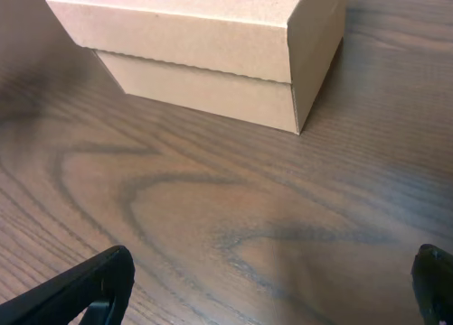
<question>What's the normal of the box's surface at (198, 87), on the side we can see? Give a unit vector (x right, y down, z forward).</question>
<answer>(-0.42, 0.85, -0.32)</answer>
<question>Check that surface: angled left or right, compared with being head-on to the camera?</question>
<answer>Left</answer>
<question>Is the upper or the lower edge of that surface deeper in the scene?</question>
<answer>Lower</answer>
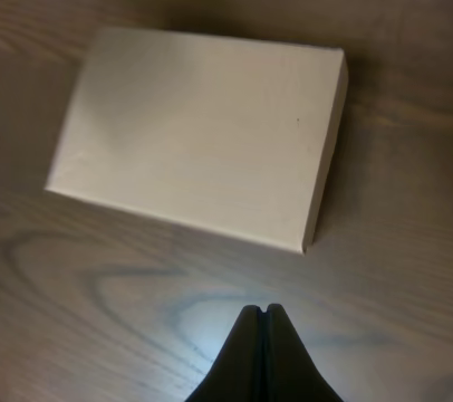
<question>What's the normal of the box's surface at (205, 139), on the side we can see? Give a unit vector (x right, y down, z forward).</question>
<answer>(-0.29, -0.13, -0.95)</answer>
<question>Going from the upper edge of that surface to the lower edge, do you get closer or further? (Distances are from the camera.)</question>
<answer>Closer</answer>
